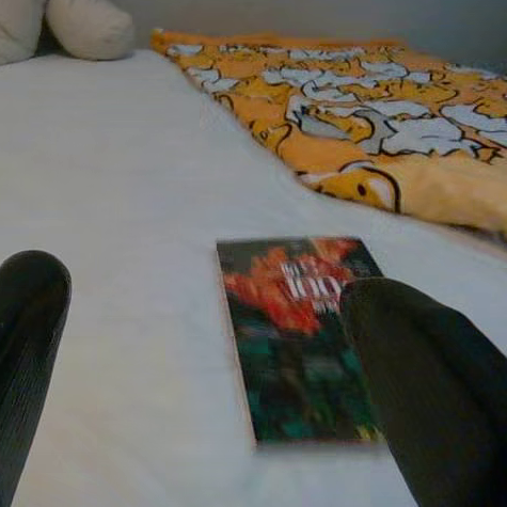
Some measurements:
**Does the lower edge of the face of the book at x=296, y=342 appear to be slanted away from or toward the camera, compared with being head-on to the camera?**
toward the camera

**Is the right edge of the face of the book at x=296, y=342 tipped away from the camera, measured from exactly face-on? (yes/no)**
yes

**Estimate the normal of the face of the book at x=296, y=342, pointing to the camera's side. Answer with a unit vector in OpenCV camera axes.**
x=0.13, y=-0.78, z=-0.62

